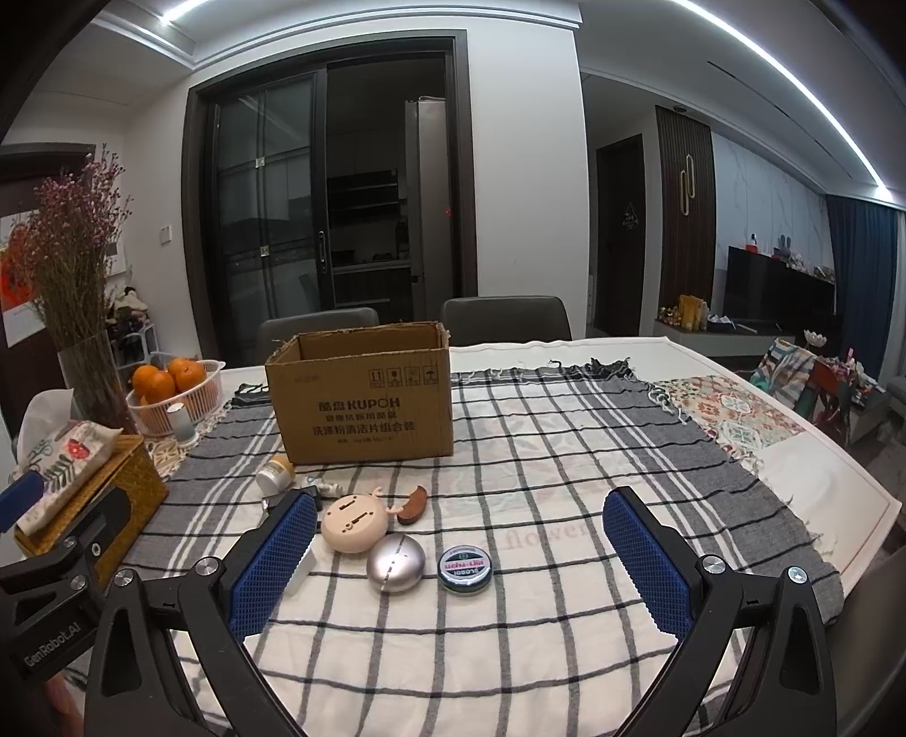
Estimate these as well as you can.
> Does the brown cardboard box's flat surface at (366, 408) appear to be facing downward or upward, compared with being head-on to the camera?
Down.
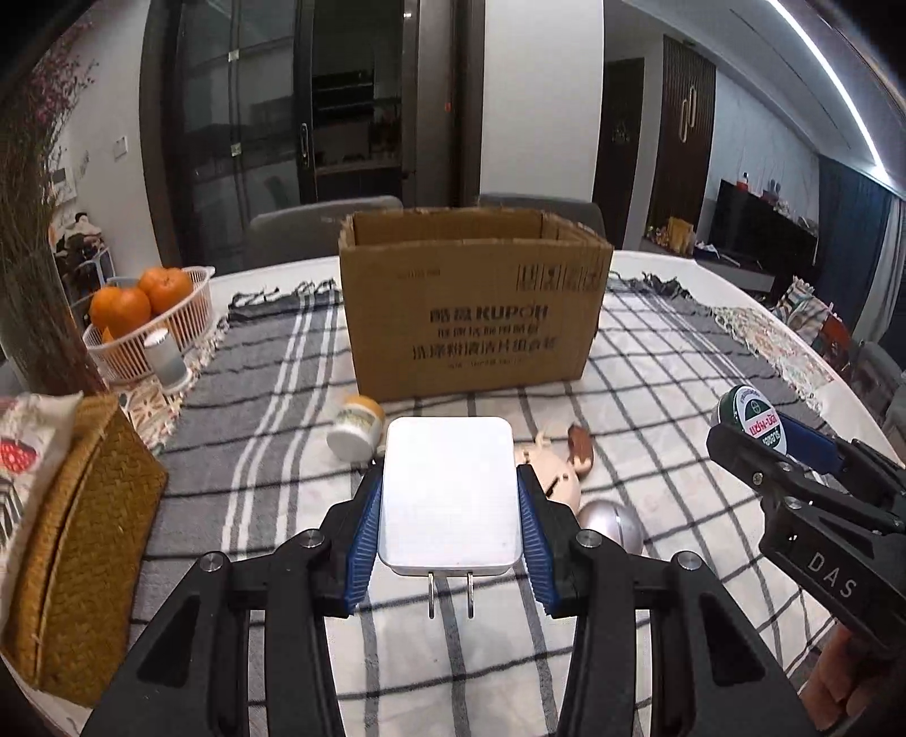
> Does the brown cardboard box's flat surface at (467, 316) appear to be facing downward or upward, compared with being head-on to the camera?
Down.
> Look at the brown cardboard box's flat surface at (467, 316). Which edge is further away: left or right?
Right.
